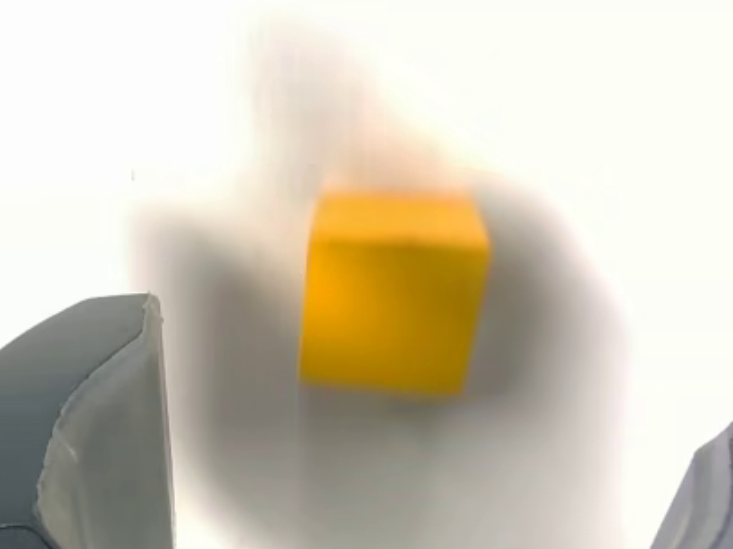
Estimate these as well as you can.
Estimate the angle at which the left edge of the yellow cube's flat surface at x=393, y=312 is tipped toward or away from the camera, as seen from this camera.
2° toward the camera
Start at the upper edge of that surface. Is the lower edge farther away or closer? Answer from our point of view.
farther away
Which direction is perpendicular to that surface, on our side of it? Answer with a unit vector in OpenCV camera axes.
(0.01, 0.33, -0.94)
